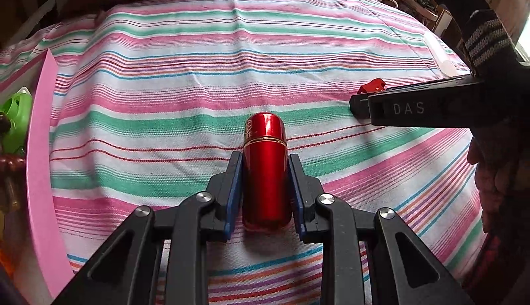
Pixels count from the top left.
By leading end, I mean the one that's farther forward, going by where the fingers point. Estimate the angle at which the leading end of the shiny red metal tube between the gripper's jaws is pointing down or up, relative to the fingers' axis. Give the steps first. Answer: Ends: upper (264, 112); lower (267, 231)
Axis, lower to upper (right, down, forward): (-0.02, -0.91, 0.41)
Fingers: (-0.02, -0.48, 0.88)
Result: 37° up
